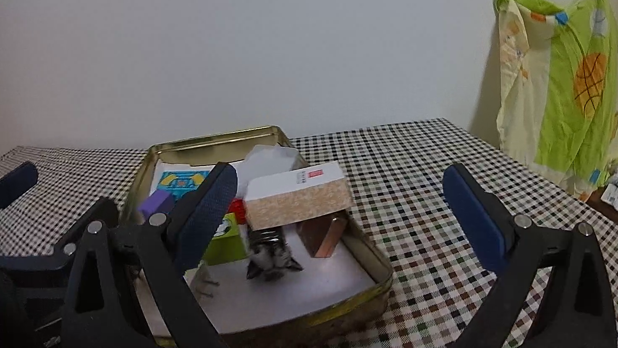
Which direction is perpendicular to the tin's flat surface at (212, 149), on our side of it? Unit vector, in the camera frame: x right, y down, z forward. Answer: x=0.34, y=0.32, z=-0.88
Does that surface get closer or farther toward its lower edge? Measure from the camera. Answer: farther
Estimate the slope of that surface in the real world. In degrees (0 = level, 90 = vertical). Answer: 80°
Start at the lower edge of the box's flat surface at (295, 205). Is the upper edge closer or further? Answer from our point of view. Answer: closer
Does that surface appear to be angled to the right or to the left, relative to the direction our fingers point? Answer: right
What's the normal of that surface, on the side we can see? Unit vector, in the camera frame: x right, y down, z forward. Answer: x=0.04, y=0.27, z=-0.96
